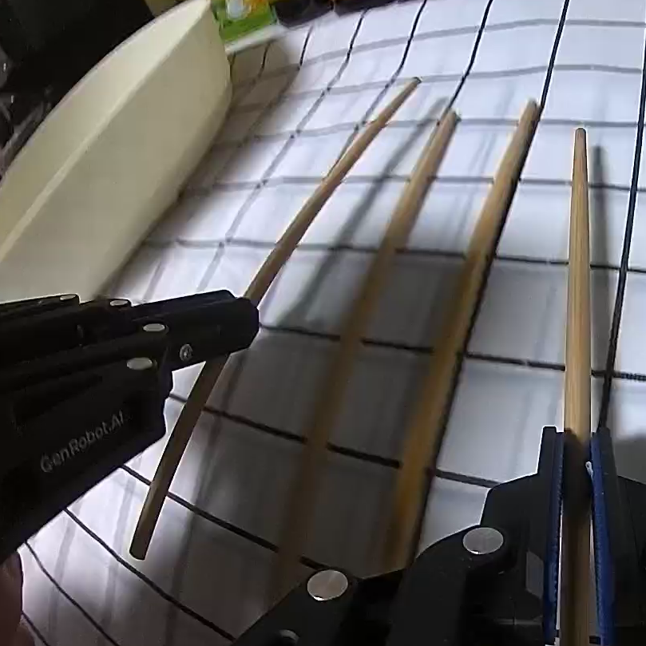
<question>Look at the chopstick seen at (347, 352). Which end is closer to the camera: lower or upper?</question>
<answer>lower</answer>
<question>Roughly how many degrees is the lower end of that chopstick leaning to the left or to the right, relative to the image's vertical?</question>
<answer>left by 20°</answer>
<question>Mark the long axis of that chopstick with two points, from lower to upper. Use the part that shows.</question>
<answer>(278, 604) and (455, 111)</answer>
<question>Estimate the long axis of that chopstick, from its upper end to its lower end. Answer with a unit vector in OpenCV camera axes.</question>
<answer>x=-0.37, y=0.87, z=-0.32</answer>
